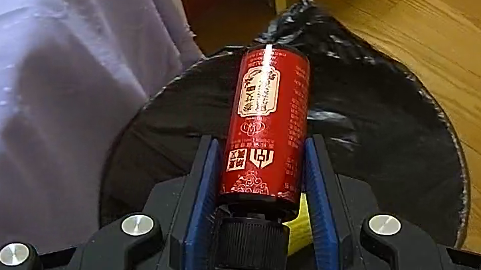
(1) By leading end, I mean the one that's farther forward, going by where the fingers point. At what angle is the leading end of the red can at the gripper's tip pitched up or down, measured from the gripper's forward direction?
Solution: 37 deg up.
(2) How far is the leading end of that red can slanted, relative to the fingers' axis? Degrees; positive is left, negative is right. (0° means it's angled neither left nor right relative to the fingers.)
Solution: -8
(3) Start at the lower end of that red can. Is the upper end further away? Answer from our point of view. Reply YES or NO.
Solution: YES
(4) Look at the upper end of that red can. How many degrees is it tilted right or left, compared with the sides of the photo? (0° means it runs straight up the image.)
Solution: 7 deg right.
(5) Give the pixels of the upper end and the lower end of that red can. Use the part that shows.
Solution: column 278, row 46 and column 258, row 217
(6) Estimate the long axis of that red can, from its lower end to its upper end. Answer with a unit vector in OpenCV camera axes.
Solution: (0.14, -0.89, 0.43)
